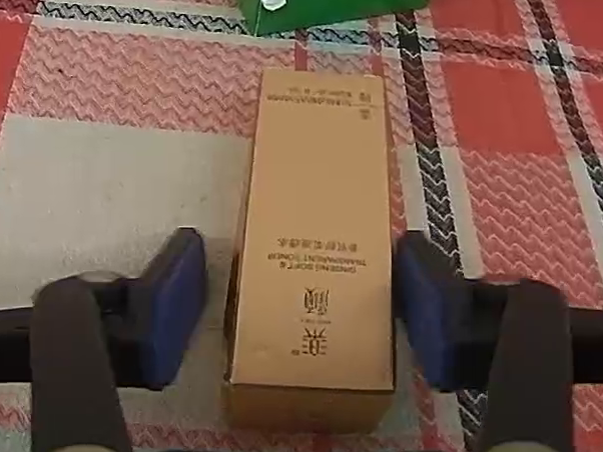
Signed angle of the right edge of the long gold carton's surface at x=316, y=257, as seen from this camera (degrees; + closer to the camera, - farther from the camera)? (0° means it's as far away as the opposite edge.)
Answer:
-6
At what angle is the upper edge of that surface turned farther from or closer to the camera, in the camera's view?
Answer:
Farther by 29 degrees
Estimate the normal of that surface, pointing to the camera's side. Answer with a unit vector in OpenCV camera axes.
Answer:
(0.08, -0.52, -0.85)
